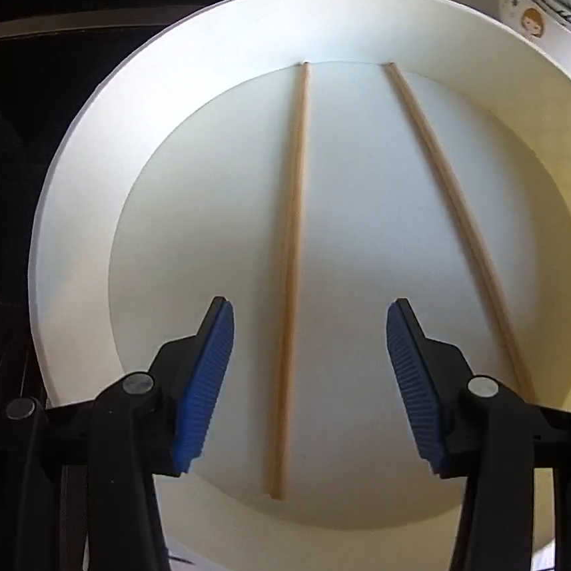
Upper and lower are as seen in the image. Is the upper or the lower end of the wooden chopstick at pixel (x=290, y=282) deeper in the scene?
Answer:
the upper end
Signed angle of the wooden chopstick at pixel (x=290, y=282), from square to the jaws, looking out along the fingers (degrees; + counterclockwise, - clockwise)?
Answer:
-3
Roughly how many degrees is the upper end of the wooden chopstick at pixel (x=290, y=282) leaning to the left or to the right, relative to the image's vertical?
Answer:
3° to the right
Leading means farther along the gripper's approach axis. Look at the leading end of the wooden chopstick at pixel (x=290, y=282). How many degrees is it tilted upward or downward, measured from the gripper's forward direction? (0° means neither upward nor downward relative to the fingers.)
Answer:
49° upward
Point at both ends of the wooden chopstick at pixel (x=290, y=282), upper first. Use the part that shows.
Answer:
(x=305, y=62) and (x=279, y=500)
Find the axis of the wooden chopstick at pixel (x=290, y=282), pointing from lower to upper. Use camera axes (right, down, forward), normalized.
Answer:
x=0.06, y=-0.97, z=0.24
